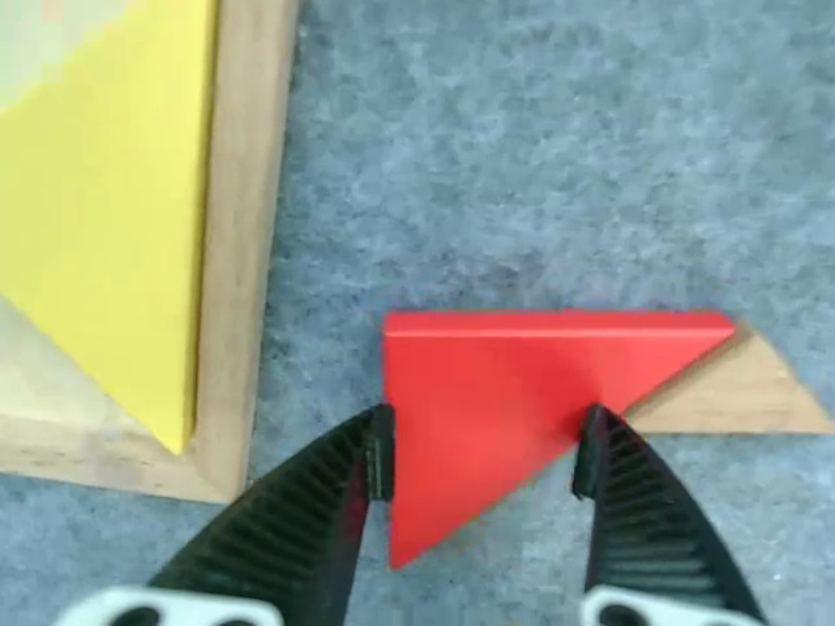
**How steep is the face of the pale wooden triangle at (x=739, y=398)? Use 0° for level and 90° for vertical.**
3 degrees

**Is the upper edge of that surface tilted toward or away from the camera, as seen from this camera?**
toward

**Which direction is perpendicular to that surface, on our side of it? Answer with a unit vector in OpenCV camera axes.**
[-0.04, 0.49, -0.87]

